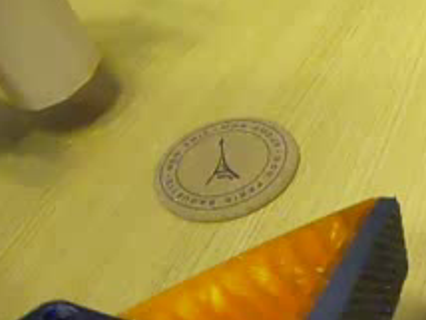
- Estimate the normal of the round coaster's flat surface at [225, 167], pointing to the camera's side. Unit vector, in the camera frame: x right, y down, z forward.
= [-0.37, -0.67, -0.64]
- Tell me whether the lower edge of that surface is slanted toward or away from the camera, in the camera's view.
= Toward the camera.
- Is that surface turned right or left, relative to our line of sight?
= Left.
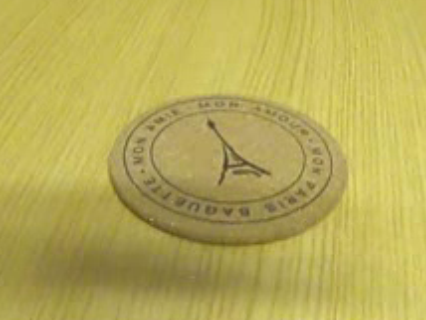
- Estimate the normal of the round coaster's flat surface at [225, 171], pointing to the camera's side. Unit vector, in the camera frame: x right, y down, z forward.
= [0.03, -0.75, -0.66]
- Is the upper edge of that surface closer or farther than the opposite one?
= Farther.
